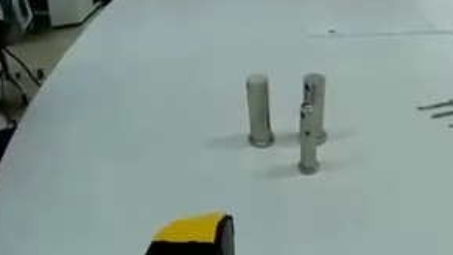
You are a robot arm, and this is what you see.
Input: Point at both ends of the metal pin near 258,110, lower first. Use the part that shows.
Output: 262,147 and 256,73
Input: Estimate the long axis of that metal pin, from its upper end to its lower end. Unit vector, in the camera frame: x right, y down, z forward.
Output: (0.13, 0.80, 0.58)
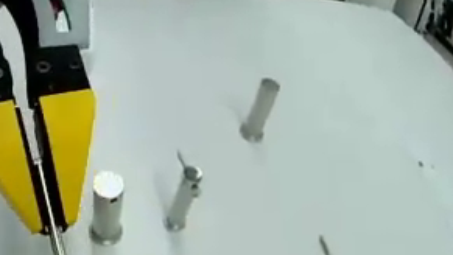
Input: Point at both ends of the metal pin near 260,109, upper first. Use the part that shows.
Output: 272,79 and 248,139
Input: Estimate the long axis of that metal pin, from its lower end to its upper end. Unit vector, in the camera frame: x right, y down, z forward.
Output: (0.28, -0.72, -0.64)
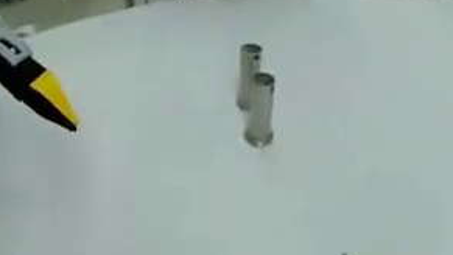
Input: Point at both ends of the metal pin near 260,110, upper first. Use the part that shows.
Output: 264,73 and 256,147
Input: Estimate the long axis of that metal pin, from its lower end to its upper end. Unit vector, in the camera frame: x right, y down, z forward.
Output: (0.01, -0.74, -0.67)
